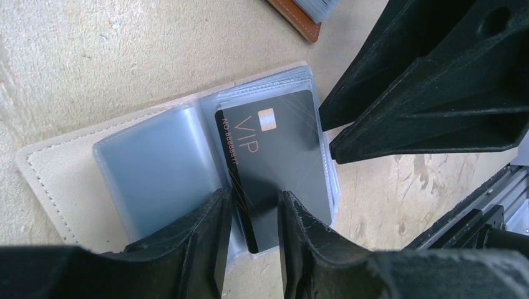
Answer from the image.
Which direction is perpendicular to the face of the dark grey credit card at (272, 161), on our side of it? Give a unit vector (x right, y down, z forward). (0.36, 0.17, -0.92)
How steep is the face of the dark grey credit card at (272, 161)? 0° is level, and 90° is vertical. 15°.
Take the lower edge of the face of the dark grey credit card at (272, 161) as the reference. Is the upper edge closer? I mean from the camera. Yes.
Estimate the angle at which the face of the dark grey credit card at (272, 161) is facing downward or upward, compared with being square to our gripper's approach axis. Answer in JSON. {"direction": "up", "degrees": 37}
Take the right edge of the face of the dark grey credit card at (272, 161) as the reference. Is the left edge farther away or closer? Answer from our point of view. Closer.
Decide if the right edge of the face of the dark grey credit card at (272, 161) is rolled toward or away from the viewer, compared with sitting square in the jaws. Away.
